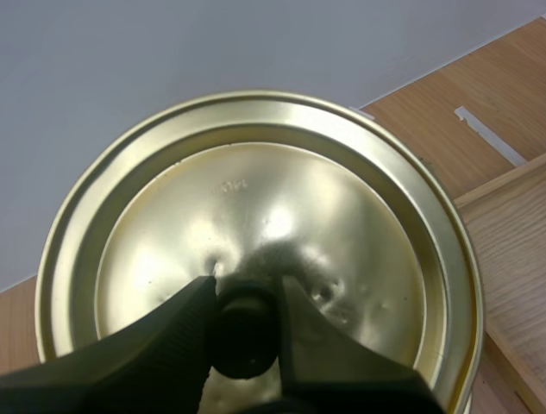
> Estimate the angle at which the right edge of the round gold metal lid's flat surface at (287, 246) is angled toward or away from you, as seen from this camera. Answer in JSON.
{"direction": "toward", "degrees": 1}
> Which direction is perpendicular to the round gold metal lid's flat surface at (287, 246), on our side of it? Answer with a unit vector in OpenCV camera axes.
x=-0.06, y=-0.03, z=-1.00
